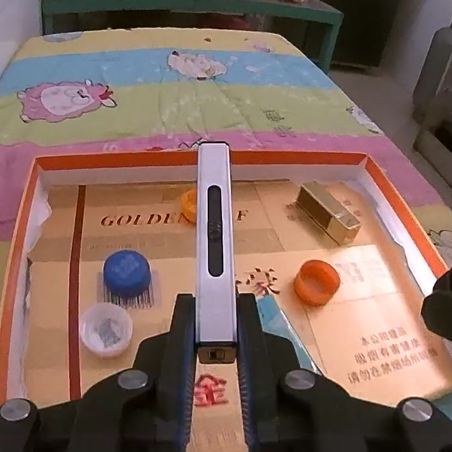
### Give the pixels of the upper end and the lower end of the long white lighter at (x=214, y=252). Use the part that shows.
(x=212, y=141) and (x=217, y=363)

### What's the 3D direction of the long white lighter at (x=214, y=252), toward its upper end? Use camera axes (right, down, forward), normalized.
(-0.04, -0.84, 0.54)

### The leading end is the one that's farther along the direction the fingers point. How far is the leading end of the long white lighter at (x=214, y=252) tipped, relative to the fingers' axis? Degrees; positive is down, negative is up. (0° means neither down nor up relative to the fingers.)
-39

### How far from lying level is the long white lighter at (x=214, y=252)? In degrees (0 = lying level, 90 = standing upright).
11°

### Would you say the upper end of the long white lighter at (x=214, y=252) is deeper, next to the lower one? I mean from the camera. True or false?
True

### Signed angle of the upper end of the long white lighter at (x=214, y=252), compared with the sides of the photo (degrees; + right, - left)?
-1

